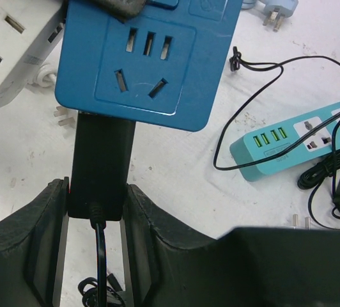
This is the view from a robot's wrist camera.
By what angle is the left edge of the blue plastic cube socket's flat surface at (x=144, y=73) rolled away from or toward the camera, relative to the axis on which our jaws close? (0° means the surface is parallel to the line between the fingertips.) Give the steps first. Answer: Normal (right, down, forward): (0.27, 0.30, -0.91)
Line between the fingertips: (0.97, 0.00, 0.25)
Result: 2° toward the camera
